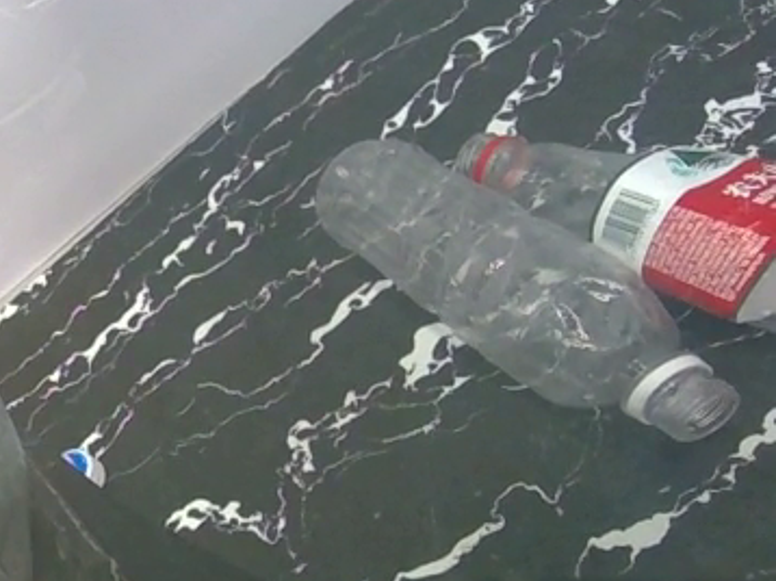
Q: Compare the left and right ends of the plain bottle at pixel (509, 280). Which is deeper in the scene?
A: left
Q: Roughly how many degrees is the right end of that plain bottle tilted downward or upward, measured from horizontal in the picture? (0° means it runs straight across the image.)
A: down by 35 deg
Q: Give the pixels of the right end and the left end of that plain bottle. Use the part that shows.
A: (720, 426) and (335, 158)
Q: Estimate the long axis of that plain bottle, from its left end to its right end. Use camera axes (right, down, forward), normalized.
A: [0.63, 0.57, -0.53]
